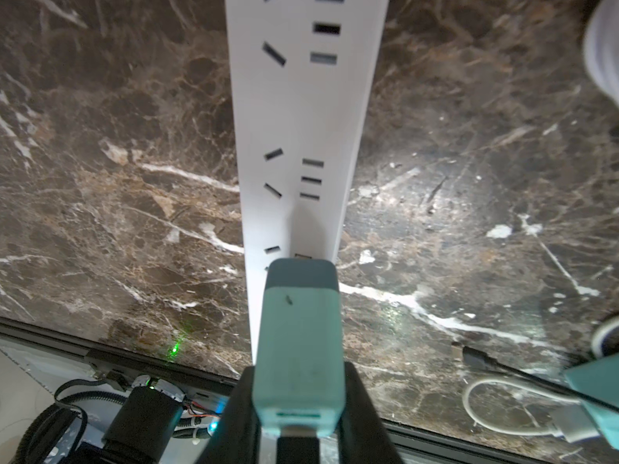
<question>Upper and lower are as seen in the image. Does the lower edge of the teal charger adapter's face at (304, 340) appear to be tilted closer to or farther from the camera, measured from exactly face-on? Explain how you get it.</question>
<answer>Normal (right, down, forward): [0.05, -0.67, -0.74]
Result: Closer.</answer>
